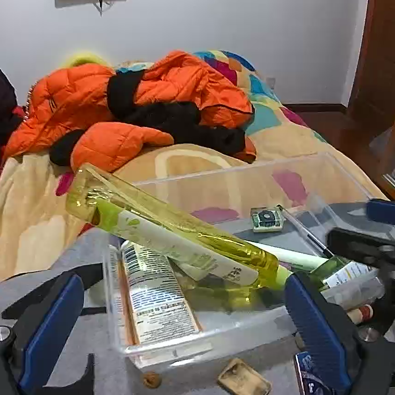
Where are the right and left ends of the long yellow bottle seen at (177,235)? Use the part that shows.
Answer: (286,282) and (70,185)
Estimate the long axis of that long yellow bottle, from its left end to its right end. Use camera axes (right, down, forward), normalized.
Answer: [0.88, 0.43, 0.22]
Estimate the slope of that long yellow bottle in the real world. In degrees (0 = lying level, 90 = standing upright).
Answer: 25 deg
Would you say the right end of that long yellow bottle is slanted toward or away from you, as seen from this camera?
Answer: away from me
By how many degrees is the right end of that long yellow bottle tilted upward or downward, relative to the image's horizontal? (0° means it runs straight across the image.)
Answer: 24 deg downward
